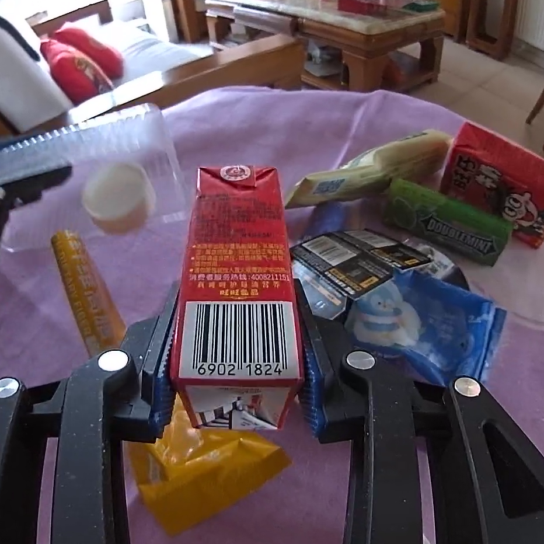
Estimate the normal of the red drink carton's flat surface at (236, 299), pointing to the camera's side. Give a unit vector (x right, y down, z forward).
[0.01, -0.53, -0.85]
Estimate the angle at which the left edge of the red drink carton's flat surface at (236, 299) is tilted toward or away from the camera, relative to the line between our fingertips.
away by 5°
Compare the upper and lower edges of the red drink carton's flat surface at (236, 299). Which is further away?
upper
